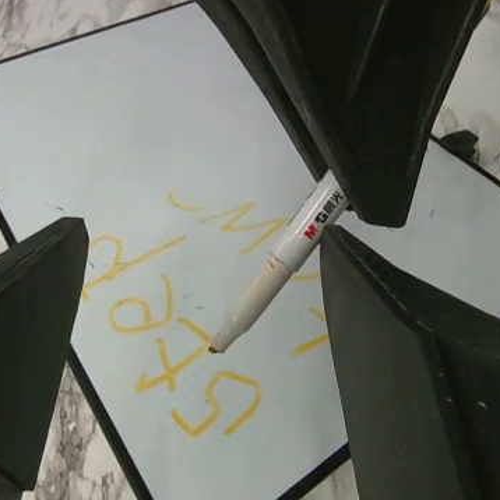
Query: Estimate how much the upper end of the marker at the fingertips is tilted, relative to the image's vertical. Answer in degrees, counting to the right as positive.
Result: 35
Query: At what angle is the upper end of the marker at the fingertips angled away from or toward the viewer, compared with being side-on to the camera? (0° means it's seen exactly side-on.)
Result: 2° toward the viewer.
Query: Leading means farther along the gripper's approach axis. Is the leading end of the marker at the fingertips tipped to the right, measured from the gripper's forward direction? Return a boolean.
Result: True
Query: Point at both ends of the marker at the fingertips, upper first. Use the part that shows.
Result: [341, 179] and [216, 356]
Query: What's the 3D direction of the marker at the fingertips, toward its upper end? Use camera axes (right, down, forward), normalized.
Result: [0.58, -0.81, -0.05]
